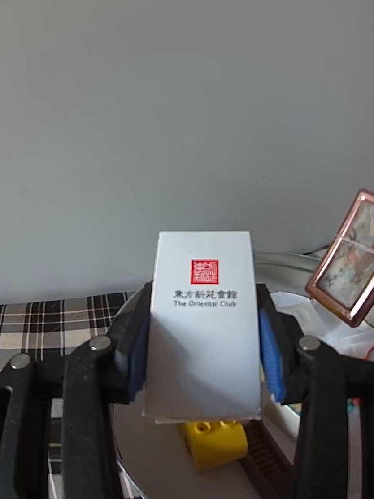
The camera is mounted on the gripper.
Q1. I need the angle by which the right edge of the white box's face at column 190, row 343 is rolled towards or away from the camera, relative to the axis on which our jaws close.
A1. 0°

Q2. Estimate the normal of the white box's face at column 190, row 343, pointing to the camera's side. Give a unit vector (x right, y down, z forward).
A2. x=-0.04, y=-0.46, z=-0.89

